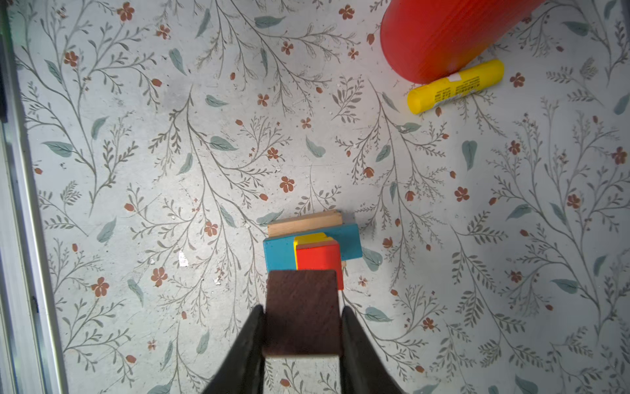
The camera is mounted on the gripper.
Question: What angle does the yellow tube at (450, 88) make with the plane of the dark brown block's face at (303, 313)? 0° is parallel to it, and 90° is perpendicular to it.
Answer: 7 degrees

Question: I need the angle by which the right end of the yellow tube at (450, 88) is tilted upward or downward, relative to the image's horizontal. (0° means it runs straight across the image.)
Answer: 21 degrees up

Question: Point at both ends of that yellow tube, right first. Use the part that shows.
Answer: (504, 67) and (407, 104)

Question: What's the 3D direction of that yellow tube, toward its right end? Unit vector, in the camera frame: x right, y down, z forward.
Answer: [0.94, -0.34, 0.05]

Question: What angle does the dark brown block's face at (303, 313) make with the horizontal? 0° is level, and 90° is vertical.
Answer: 25 degrees

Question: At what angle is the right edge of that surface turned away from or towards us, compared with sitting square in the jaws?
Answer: 1 degree towards

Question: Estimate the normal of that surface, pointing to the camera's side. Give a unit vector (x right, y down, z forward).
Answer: [0.03, -0.42, -0.91]

